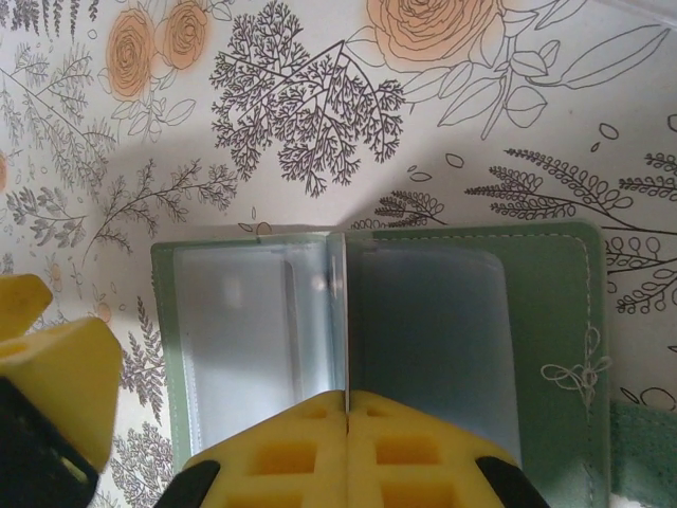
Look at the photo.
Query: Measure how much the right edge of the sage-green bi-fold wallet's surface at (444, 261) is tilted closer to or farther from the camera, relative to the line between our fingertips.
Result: closer by 33 degrees
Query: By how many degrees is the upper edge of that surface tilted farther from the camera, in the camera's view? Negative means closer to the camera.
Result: -6
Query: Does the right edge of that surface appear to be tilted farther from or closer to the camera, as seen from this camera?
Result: closer
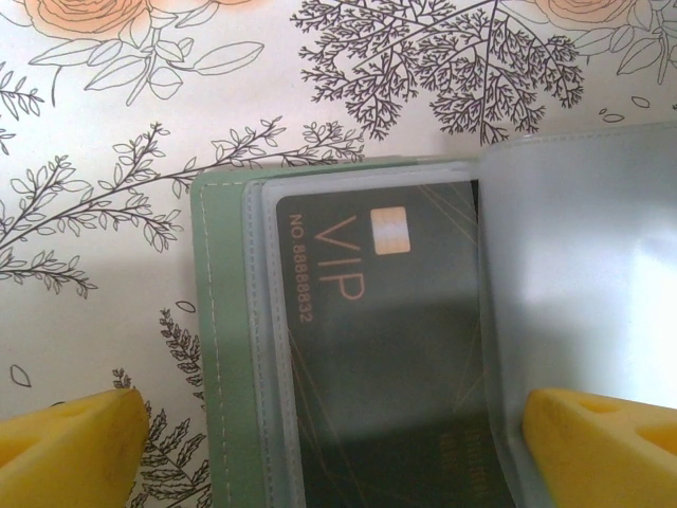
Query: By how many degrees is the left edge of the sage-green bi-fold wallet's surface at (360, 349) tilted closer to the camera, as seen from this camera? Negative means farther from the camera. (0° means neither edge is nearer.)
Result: 3
